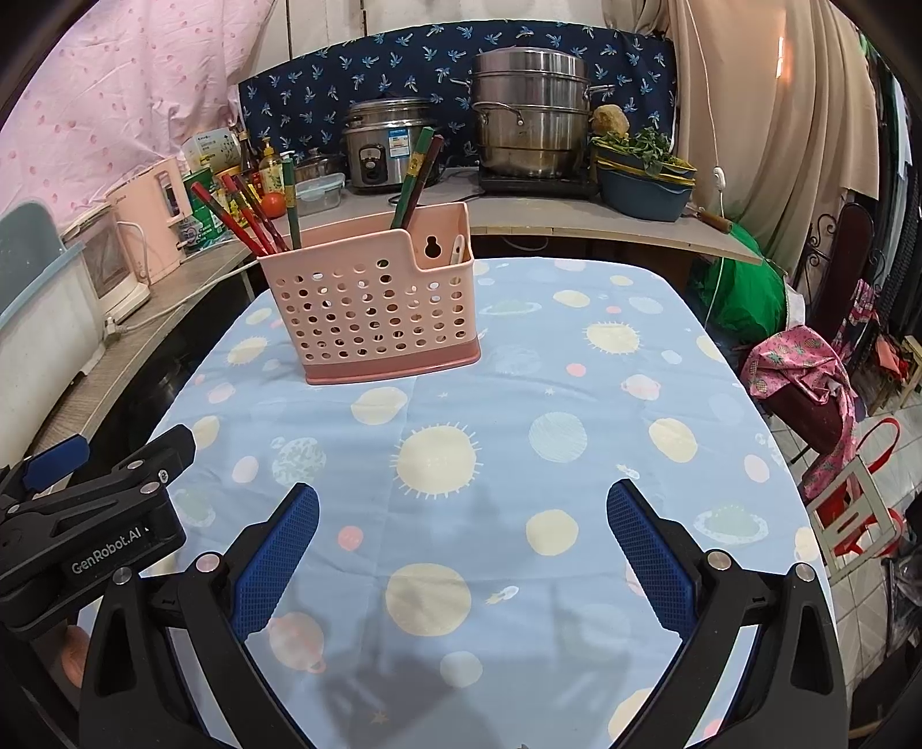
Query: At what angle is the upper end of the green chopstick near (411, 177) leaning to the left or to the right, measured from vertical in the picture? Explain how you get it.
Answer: Ends: upper (428, 126); lower (394, 229)
Result: 18 deg right.
